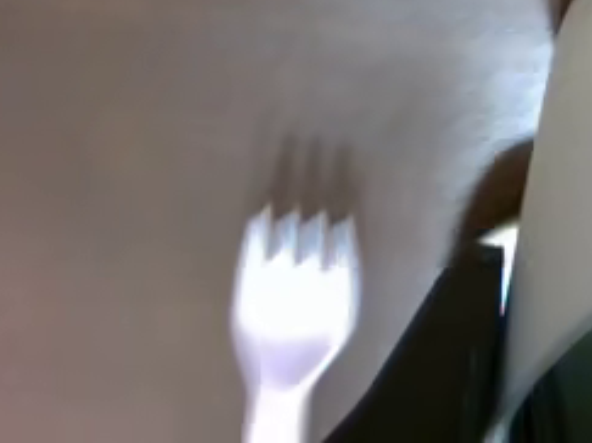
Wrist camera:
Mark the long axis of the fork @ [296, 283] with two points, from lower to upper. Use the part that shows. [275, 442] and [314, 142]
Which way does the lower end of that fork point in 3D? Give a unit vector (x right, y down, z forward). (-0.08, 0.76, 0.65)
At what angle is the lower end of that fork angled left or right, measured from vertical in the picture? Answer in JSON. {"direction": "left", "degrees": 8}
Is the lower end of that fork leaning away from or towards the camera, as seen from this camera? away
